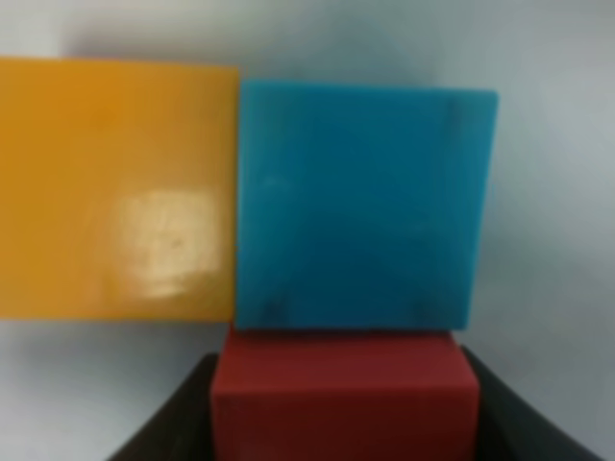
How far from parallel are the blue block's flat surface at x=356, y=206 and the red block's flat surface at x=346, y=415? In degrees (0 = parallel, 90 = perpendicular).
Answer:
4°.
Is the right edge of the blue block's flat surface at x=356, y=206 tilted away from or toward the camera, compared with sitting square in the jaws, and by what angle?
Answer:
2° away.
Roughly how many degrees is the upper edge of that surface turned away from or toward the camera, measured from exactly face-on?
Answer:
9° toward.
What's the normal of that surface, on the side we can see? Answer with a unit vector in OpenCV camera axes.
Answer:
(0.06, 0.20, -0.98)
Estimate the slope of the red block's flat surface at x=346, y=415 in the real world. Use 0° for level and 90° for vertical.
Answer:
5°.
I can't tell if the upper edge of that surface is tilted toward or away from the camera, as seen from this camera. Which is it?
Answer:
Toward.
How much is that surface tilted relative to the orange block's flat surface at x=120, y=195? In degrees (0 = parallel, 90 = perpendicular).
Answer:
7°.
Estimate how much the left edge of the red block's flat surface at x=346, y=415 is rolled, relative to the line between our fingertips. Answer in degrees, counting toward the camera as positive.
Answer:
1
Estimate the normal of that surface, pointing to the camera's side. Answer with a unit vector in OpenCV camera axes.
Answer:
(0.04, 0.27, -0.96)
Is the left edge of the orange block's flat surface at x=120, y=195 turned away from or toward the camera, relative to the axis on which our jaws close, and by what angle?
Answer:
3° toward.
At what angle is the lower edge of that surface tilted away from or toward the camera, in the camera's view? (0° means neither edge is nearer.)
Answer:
6° away.
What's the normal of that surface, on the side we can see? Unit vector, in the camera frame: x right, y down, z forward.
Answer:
(0.07, 0.15, -0.99)
